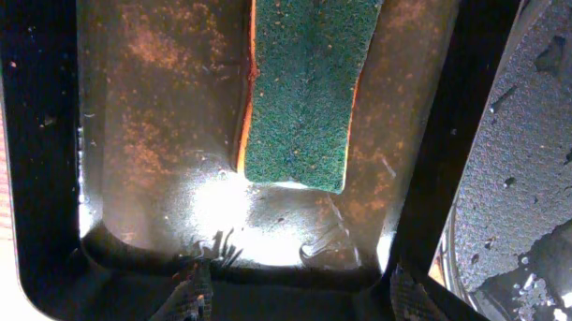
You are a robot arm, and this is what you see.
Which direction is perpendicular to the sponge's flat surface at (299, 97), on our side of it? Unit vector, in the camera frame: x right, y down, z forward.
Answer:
x=0.06, y=0.28, z=-0.96
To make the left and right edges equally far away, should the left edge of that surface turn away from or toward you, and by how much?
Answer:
Turn it away from me by 6°
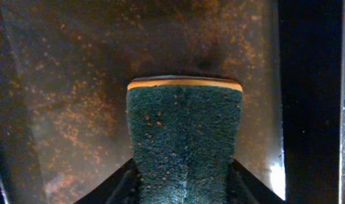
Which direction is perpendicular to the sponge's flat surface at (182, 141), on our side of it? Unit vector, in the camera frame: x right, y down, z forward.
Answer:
x=-0.02, y=0.13, z=-0.99
